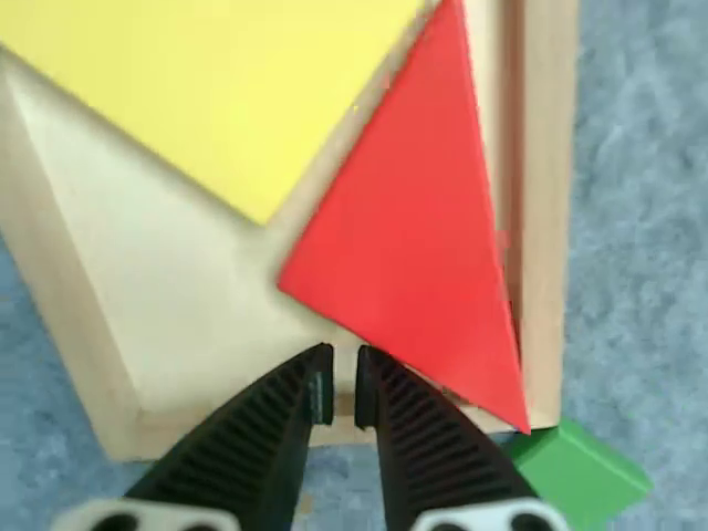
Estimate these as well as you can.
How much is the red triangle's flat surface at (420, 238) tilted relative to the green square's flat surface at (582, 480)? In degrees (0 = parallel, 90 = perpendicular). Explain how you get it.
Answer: Normal (right, down, forward): [-0.11, 0.43, -0.90]
Other normal: [-0.08, 0.45, -0.89]
Result: 2°
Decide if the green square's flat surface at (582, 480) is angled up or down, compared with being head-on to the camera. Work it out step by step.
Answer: Normal (right, down, forward): [-0.08, 0.45, -0.89]
Result: Down
